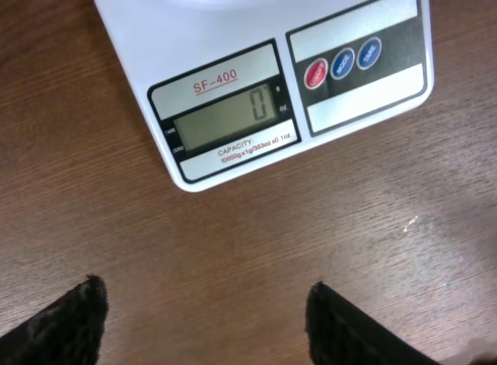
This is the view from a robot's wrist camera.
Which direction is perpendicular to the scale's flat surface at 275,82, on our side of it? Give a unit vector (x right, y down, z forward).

x=0.21, y=0.35, z=-0.91

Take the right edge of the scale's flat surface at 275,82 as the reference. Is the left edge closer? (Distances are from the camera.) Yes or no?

yes

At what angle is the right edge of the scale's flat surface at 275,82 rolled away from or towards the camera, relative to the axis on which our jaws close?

away by 6°

